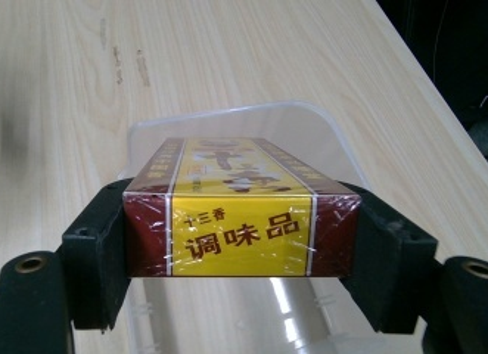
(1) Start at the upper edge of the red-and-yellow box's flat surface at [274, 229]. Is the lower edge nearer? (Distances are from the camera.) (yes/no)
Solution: No.
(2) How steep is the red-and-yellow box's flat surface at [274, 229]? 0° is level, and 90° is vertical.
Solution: 41°.
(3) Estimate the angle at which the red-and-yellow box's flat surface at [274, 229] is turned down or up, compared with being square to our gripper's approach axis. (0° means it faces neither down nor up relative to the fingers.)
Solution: Up by 3°.
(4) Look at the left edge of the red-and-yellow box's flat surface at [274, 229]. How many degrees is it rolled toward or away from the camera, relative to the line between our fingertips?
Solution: Toward by 3°.
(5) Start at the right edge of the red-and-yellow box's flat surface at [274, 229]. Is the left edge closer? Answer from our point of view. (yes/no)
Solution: Yes.
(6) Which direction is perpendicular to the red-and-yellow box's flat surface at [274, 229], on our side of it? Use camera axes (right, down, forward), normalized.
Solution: (0.19, 0.25, -0.95)
